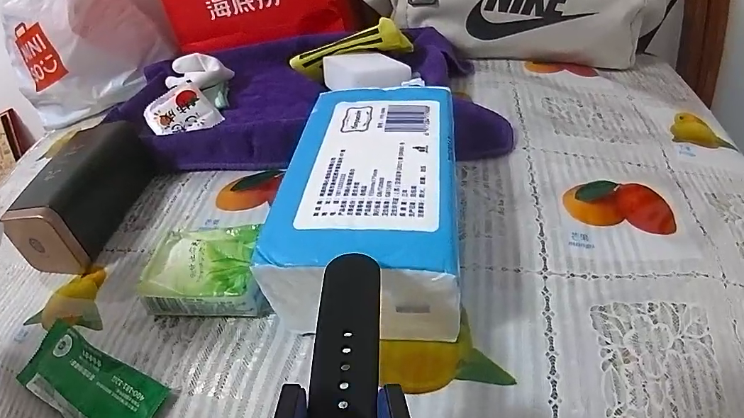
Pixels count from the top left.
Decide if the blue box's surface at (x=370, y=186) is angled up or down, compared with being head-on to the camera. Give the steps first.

Normal (right, down, forward): (-0.11, -0.73, -0.67)
Result: Up

